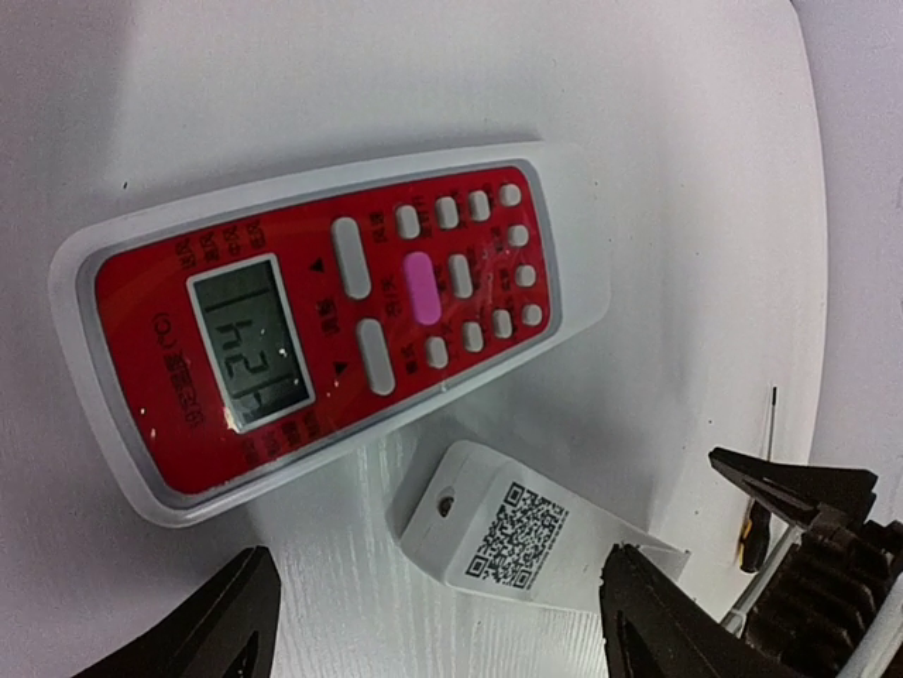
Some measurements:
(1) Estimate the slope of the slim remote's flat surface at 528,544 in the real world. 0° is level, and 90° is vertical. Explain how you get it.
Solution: Normal (right, down, forward): x=0.58, y=0.04, z=-0.81
Up: x=0.61, y=0.09, z=-0.79
Result: 4°
